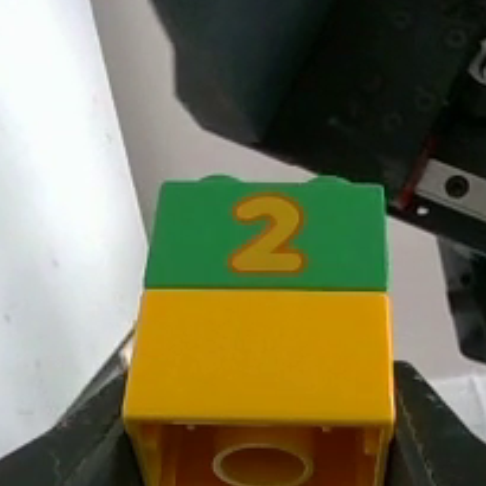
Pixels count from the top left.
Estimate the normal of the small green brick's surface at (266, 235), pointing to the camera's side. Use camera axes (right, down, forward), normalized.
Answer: (-0.04, -0.66, -0.75)
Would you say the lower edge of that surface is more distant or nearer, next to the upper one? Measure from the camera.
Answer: Nearer.
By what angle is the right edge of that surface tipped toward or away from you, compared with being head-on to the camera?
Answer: Toward by 1°.
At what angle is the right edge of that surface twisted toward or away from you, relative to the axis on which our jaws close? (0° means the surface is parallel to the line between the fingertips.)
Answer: Away by 2°.
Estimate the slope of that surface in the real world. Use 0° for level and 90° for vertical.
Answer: 77°.
